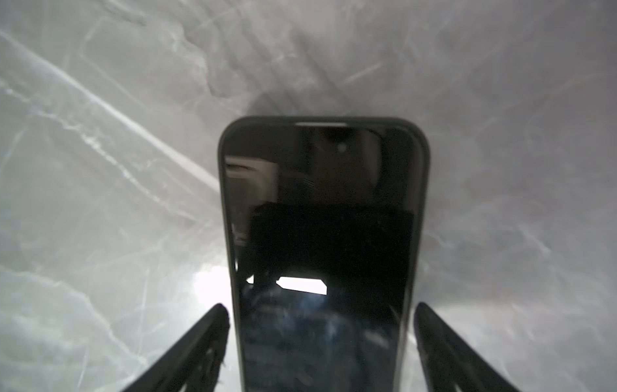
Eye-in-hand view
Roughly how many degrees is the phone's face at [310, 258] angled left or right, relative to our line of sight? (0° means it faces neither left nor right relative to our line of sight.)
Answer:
left by 5 deg
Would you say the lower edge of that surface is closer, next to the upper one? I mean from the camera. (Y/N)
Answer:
N
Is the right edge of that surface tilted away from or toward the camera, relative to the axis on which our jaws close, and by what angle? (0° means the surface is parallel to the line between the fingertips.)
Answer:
toward by 4 deg
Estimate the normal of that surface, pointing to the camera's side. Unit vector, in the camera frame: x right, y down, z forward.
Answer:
(-0.09, 0.22, -0.97)
